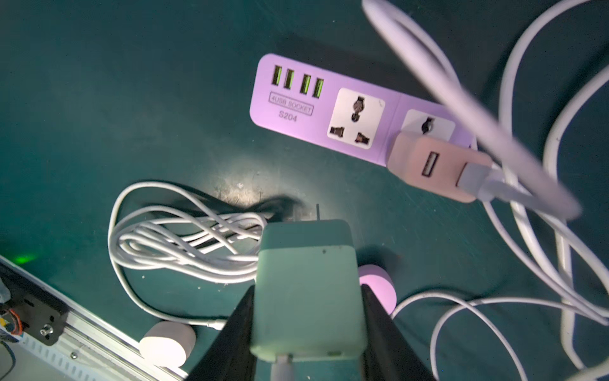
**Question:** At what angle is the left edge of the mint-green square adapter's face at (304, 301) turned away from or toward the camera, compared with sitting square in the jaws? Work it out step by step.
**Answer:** Normal (right, down, forward): [0.00, -0.43, -0.90]
Line between the fingertips: [1.00, 0.01, -0.01]
Result: 0°

